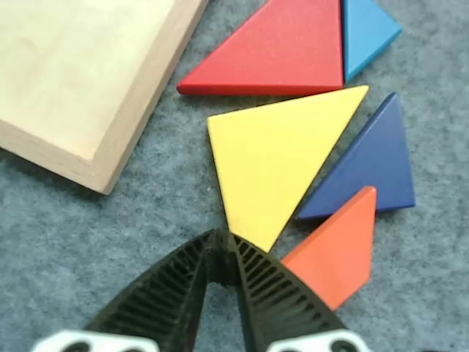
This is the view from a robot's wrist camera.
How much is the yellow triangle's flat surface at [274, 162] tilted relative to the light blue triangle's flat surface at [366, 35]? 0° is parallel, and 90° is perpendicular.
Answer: 1 degree.
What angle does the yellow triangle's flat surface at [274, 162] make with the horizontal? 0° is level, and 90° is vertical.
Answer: 1 degree.
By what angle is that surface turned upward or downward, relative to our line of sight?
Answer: Upward by 8 degrees.
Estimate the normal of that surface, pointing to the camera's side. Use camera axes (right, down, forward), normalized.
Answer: (0.01, -0.10, -0.99)
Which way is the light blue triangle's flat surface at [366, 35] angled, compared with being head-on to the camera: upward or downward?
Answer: Upward.
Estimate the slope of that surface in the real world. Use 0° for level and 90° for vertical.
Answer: 1 degree.
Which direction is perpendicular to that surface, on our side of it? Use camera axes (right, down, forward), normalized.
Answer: (0.02, -0.12, -0.99)
